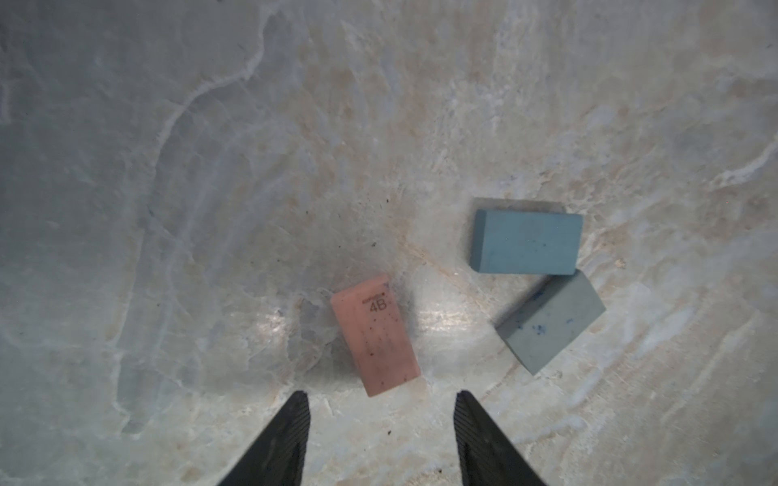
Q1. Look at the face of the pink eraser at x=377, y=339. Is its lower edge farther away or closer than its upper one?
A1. farther away

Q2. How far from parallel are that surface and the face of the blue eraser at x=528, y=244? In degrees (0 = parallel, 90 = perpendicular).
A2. 0 degrees

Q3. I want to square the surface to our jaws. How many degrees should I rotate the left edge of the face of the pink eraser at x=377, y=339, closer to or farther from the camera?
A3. turn it farther from the camera by 8 degrees

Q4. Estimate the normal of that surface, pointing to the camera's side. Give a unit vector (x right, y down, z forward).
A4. x=0.15, y=0.18, z=-0.97

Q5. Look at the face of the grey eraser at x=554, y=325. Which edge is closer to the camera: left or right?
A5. left

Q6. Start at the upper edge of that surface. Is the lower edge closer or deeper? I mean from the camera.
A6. deeper

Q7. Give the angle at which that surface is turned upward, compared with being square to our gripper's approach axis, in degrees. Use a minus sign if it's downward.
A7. 17

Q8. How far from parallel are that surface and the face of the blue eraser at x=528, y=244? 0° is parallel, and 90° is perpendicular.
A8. 2 degrees

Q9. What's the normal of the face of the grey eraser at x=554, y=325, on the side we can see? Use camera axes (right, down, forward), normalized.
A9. x=0.14, y=0.16, z=-0.98

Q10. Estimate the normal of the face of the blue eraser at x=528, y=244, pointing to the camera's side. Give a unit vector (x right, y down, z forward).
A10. x=0.15, y=0.18, z=-0.97

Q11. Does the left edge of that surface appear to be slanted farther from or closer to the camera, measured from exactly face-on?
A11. closer

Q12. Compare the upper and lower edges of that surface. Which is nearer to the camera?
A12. upper

